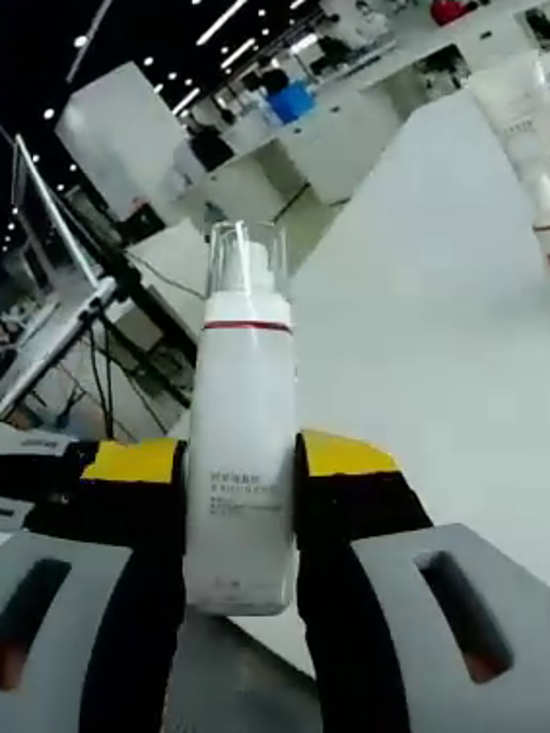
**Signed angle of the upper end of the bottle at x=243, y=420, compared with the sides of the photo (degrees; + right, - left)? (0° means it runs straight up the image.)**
1

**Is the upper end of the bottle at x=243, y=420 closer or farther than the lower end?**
Farther.

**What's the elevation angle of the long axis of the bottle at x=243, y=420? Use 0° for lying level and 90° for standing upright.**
30 deg.

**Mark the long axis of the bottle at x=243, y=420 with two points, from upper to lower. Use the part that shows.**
x=245, y=222 and x=241, y=614

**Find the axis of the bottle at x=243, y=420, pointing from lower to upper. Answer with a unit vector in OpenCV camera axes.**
[-0.02, -0.95, 0.31]

